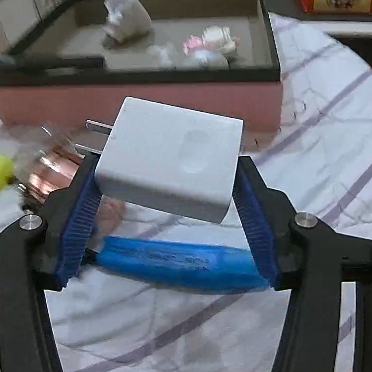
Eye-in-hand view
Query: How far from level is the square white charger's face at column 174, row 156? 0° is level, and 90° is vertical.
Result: 18°
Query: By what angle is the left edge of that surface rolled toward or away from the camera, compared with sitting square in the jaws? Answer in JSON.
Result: {"direction": "toward", "degrees": 1}
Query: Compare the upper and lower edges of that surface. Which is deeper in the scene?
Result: The upper edge
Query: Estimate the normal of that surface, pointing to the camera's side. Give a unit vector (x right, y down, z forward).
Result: (0.08, -0.34, -0.94)
